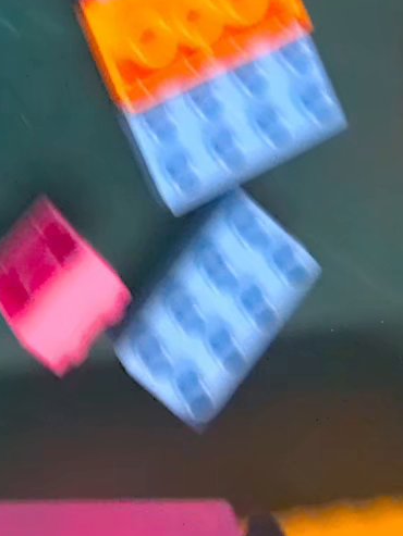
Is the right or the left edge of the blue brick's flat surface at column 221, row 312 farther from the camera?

The right edge.

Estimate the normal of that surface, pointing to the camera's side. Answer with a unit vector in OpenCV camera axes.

(0.22, 0.18, -0.96)

